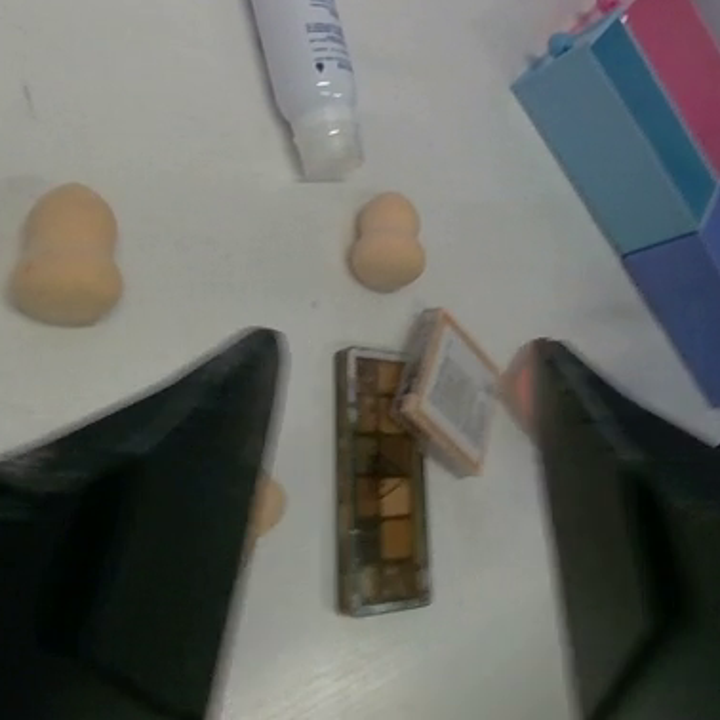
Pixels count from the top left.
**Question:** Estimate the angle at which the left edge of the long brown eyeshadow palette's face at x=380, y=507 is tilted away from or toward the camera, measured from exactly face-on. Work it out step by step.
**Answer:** Normal (right, down, forward): (0.61, -0.15, -0.77)
Result: Toward the camera by 39°.

